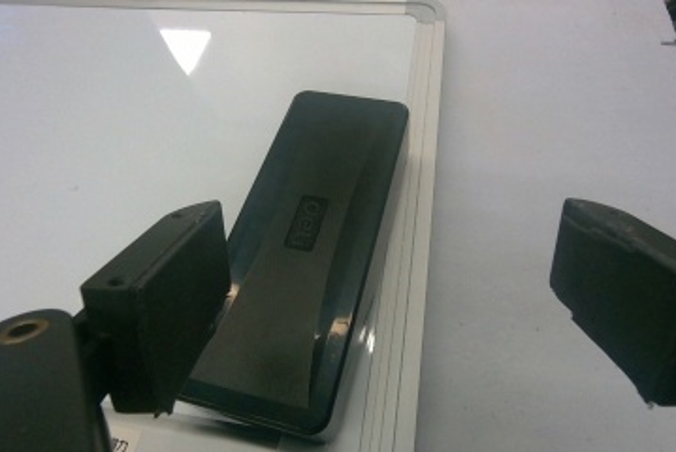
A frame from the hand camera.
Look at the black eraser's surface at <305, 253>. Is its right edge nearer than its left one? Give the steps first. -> Normal (right, down, forward): (-0.10, -0.50, -0.86)
Result: Yes.
